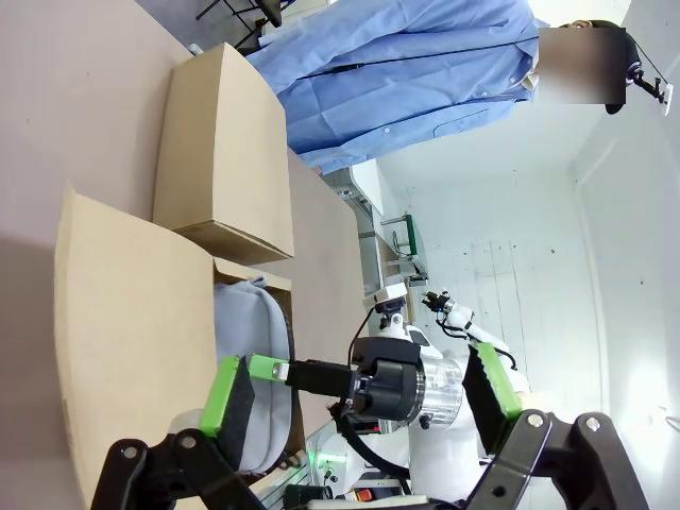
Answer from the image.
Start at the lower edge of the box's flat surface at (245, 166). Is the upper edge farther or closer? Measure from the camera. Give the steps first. Normal (right, down, forward): x=0.94, y=-0.15, z=-0.30
Result: Farther
